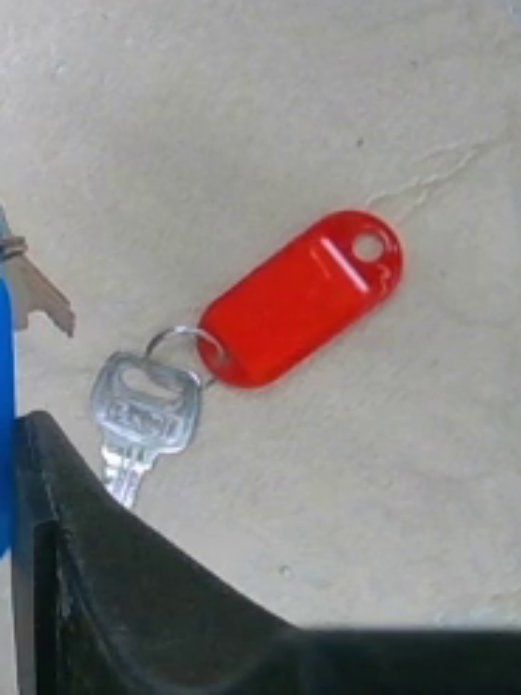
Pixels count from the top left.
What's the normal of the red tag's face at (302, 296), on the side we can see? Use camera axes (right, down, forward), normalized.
(-0.03, 0.03, -1.00)
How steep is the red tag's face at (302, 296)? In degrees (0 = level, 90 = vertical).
5°
